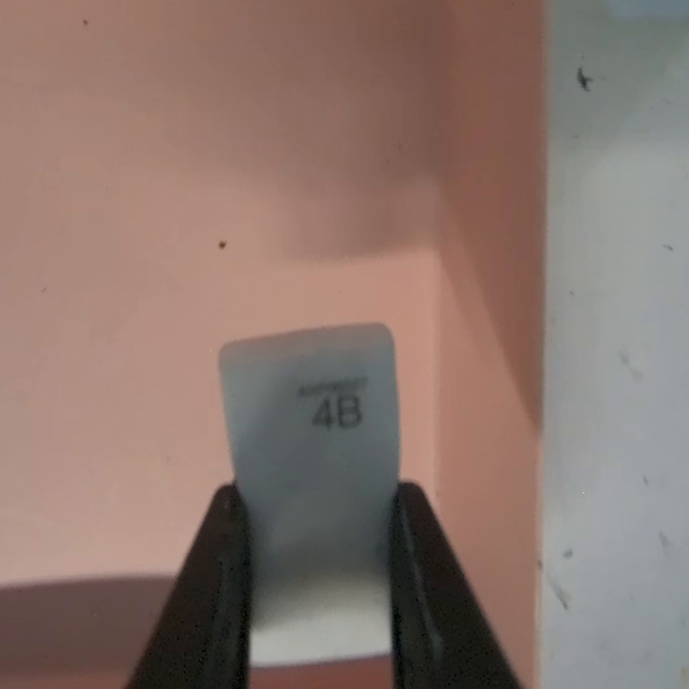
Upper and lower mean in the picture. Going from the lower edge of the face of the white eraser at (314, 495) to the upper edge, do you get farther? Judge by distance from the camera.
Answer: no
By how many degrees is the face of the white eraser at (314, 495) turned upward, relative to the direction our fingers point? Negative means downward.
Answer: 28
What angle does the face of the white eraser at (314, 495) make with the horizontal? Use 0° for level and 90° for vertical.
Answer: 7°
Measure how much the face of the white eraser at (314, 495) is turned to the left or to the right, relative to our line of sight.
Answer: 6° right
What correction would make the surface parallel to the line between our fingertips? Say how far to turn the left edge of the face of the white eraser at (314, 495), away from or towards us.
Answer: turn it 5° away from us
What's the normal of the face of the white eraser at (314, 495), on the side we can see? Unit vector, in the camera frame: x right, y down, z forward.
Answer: x=0.14, y=0.26, z=-0.96
